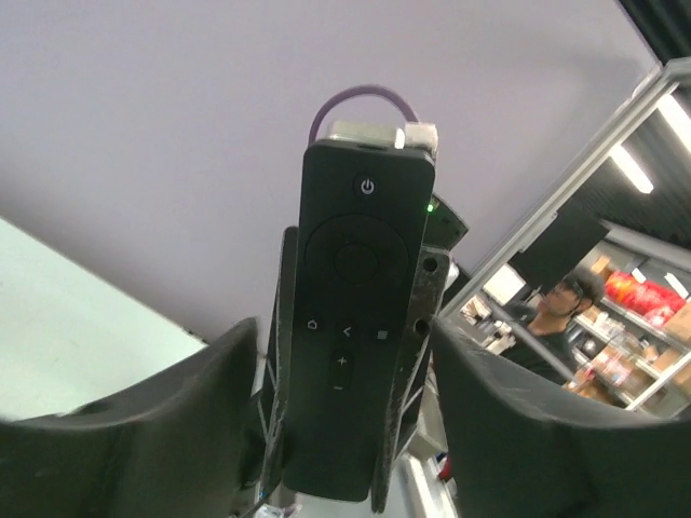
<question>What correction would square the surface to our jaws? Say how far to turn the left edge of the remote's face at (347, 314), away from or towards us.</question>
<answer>turn it 5 degrees towards us</answer>
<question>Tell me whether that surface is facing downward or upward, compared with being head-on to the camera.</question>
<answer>down</answer>
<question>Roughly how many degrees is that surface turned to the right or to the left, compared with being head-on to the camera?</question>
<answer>7 degrees left</answer>
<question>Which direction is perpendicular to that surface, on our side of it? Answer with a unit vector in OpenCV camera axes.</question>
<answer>x=-0.10, y=0.41, z=-0.90</answer>
